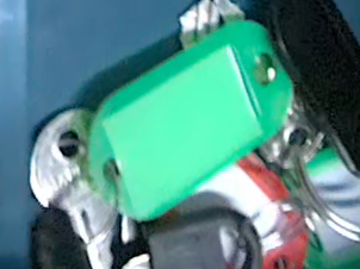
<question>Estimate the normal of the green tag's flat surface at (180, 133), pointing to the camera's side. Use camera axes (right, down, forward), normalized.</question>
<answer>[0.51, 0.14, -0.85]</answer>
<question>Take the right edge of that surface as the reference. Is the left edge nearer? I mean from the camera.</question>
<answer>Yes</answer>
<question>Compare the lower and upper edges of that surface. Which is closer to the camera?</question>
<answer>The upper edge</answer>
